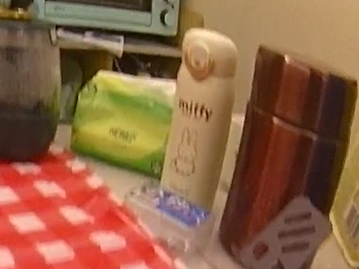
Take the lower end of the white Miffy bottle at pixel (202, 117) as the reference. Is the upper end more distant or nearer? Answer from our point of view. Nearer.
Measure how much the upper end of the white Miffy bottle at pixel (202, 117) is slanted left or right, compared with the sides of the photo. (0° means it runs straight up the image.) 9 deg right.
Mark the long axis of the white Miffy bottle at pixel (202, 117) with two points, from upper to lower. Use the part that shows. (212, 30) and (186, 202)
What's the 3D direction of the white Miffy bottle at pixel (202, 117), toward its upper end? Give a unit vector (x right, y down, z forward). [0.20, -0.94, -0.28]
